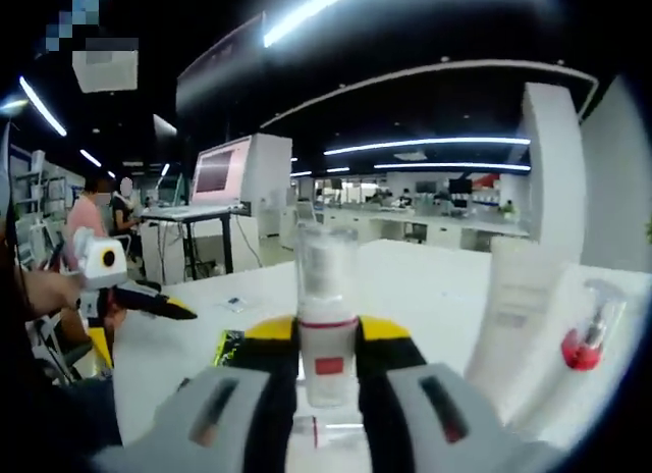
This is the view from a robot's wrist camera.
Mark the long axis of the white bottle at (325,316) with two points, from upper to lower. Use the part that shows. (322,224) and (329,406)
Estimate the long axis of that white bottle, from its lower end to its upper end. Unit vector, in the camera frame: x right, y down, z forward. x=-0.04, y=-0.98, z=-0.19
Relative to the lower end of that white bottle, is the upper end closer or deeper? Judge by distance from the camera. Closer.
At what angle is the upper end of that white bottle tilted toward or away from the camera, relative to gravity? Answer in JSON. {"direction": "toward", "degrees": 1}
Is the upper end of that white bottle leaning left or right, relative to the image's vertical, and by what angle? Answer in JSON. {"direction": "left", "degrees": 2}
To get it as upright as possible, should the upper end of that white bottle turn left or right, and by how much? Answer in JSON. {"turn": "right", "degrees": 3}
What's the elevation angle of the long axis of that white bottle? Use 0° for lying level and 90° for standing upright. 87 degrees.
